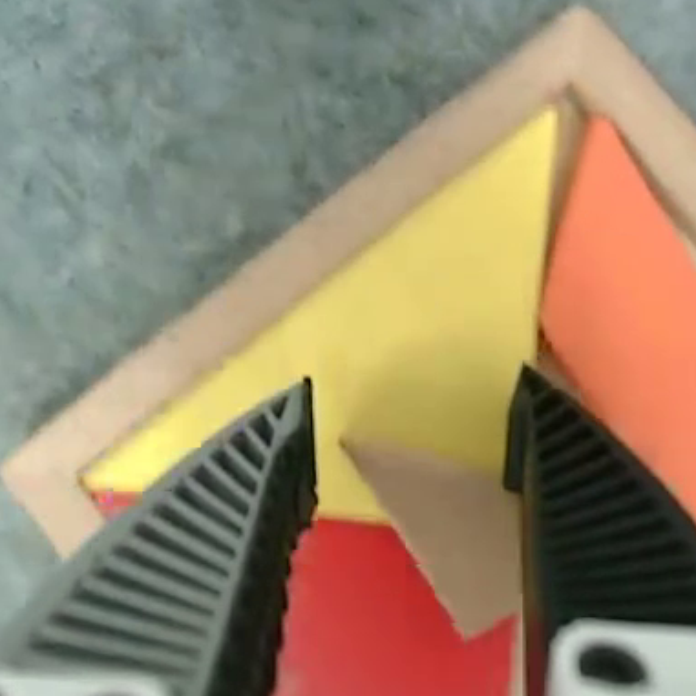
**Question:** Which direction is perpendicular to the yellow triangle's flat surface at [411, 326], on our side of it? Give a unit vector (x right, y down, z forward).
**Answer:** x=-0.11, y=0.02, z=-0.99

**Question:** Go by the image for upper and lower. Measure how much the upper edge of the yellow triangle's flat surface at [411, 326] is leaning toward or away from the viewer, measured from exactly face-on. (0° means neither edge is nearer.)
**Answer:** 0°.

